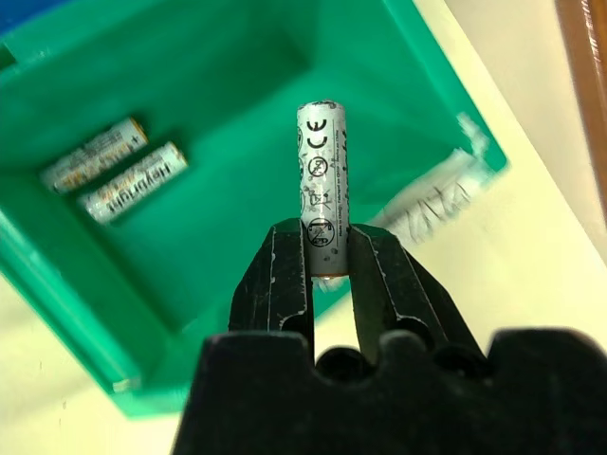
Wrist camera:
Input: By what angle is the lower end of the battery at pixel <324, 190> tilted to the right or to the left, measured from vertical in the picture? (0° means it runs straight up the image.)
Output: 3 degrees to the right
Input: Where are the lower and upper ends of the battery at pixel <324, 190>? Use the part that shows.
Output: <328, 277> and <320, 101>
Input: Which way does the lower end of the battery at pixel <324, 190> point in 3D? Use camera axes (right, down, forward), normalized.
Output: (0.05, 1.00, -0.01)
